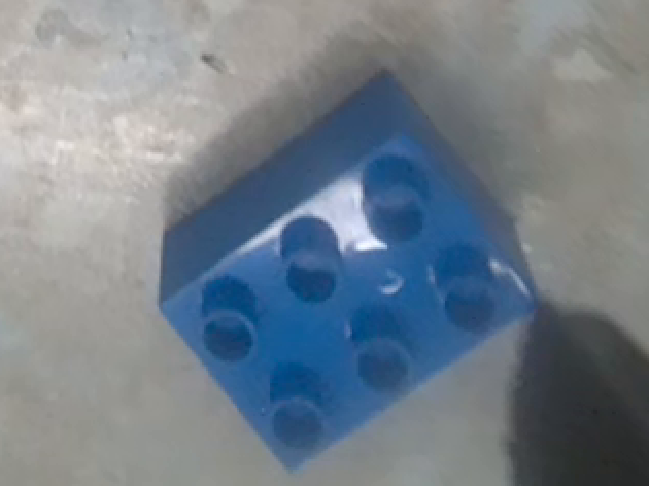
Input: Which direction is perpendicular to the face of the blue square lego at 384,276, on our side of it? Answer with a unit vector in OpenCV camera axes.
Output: (0.06, 0.49, -0.87)
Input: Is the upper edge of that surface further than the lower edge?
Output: no
